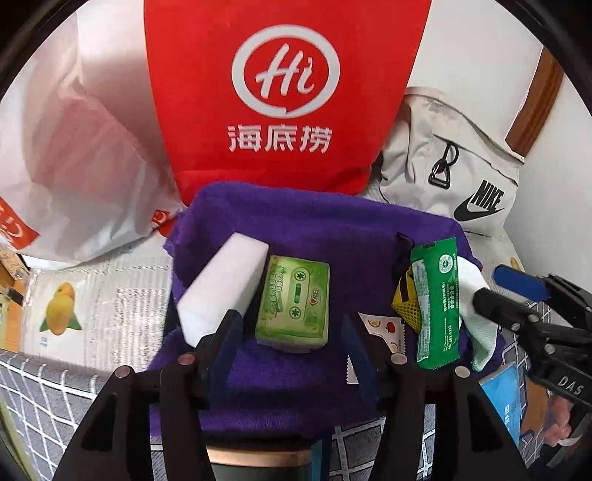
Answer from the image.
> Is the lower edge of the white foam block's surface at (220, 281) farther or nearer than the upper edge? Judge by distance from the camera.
Nearer.
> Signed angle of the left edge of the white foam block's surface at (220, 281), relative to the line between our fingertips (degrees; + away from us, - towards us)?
-11
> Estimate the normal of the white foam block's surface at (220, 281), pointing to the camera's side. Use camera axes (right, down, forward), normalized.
[0.22, -0.70, -0.68]
